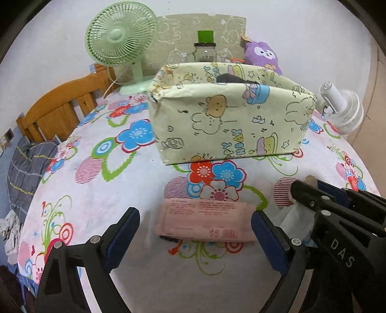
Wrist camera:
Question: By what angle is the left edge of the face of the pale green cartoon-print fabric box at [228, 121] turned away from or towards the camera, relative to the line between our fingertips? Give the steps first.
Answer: Normal (right, down, forward): (0.11, 0.71, -0.70)
Line between the fingertips: (1.00, 0.01, 0.00)
Result: Towards the camera by 6 deg

